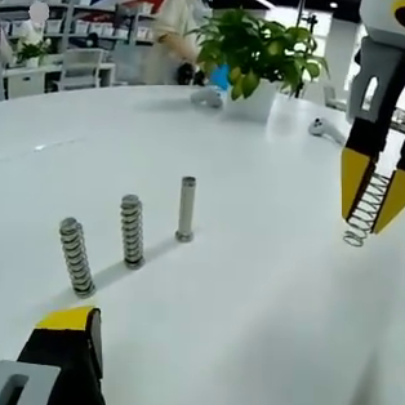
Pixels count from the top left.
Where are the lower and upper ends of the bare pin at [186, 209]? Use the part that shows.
[184, 242] and [189, 176]

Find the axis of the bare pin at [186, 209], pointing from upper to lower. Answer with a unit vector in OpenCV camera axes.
x=-0.10, y=0.86, z=0.51

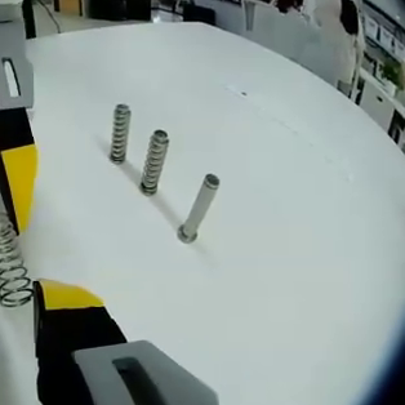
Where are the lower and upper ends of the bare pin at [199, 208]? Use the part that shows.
[182, 241] and [215, 175]

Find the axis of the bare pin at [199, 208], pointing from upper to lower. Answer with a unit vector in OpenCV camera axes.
x=-0.34, y=0.66, z=0.67

